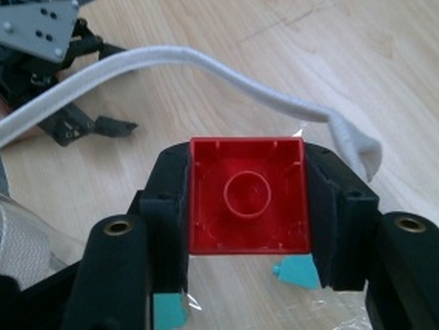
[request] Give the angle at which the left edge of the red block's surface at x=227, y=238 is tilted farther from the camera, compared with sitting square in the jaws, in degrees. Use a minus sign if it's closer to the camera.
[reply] 2
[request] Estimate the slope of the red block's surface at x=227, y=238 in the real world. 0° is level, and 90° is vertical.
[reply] 6°
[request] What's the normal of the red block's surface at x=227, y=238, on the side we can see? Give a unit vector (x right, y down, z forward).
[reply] [-0.02, -0.25, -0.97]
